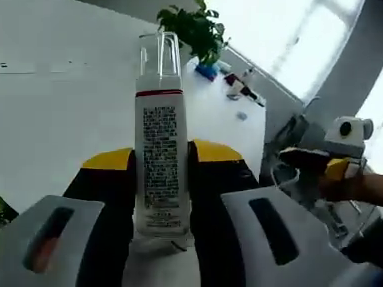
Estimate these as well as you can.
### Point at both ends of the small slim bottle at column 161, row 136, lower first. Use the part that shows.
column 162, row 237 and column 158, row 32

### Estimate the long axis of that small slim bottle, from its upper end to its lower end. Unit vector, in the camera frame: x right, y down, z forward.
(0.05, 1.00, 0.05)

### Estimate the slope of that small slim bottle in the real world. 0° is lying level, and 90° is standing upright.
40°

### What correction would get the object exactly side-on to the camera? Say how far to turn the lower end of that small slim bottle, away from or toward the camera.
0°

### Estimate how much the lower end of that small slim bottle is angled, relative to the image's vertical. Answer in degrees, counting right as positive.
1

